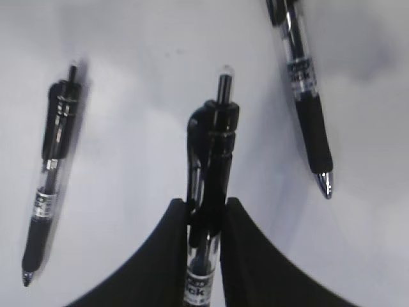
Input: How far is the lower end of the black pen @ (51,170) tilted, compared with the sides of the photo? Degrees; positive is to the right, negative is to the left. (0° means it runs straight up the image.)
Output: -10
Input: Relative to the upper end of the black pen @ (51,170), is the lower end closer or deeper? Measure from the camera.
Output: deeper
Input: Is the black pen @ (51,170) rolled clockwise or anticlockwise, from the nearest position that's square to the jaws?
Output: clockwise
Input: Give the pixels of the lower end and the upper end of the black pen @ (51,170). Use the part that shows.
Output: (29,286) and (70,65)
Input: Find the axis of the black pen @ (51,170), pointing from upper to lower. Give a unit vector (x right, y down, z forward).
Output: [-0.30, 0.89, 0.33]
